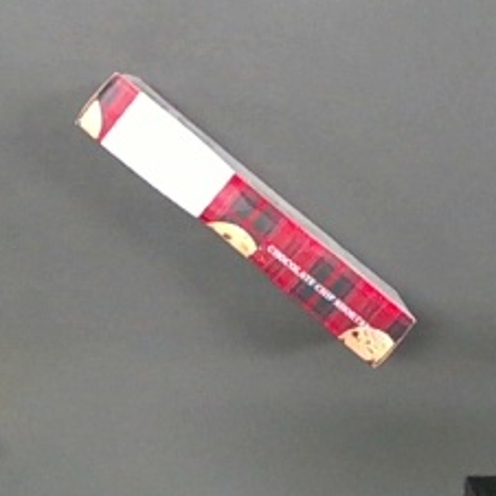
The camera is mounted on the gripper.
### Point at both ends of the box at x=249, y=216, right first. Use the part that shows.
x=400, y=340 and x=97, y=92

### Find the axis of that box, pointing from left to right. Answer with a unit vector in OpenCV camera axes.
[0.77, 0.63, 0.03]

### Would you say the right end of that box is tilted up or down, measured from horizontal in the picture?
Down.

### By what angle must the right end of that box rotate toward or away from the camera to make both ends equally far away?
Turn it toward the camera by 1°.

